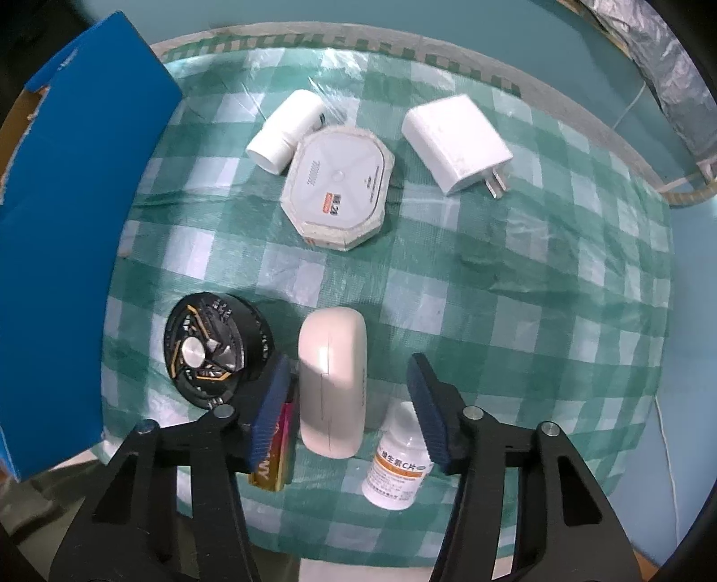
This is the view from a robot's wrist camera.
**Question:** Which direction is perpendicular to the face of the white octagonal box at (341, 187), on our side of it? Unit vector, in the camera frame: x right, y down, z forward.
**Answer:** [0.03, -0.05, -1.00]

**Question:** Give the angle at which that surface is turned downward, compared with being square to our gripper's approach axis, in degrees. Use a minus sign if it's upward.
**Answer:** -18

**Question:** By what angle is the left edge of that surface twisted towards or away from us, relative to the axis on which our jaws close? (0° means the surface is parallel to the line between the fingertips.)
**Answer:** 1 degree away

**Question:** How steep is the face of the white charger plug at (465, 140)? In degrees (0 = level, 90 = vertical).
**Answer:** 1 degree

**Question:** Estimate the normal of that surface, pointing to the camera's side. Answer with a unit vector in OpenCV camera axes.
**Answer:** [0.01, -0.03, -1.00]

